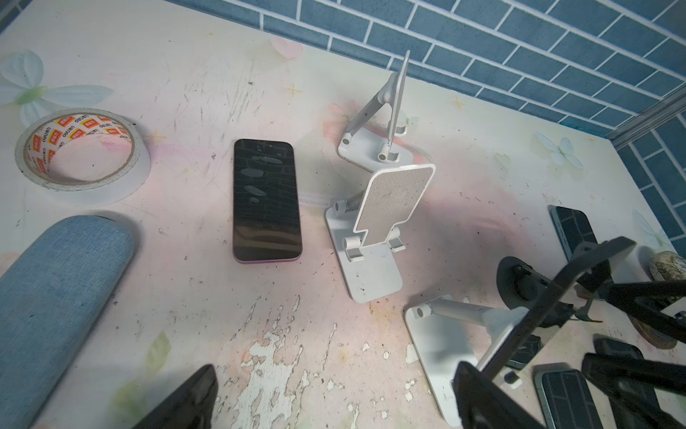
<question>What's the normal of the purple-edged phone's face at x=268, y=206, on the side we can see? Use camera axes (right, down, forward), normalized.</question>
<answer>[0.30, -0.46, -0.84]</answer>
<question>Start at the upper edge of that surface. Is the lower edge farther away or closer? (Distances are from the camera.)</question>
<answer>closer</answer>
